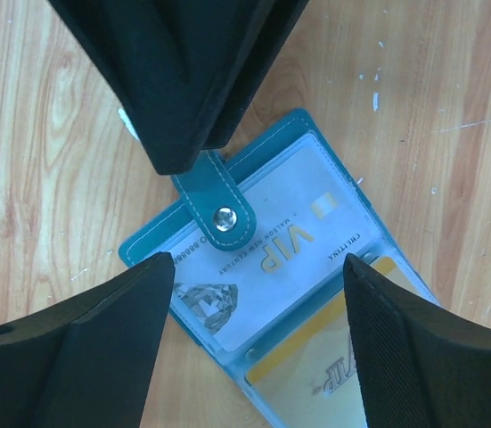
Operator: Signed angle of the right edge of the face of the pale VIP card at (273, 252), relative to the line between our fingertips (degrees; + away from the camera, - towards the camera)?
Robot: 11
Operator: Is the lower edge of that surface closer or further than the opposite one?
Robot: Further
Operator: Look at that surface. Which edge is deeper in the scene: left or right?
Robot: The right edge
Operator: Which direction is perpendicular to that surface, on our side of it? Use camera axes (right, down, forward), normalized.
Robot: (0.12, 0.12, -0.98)
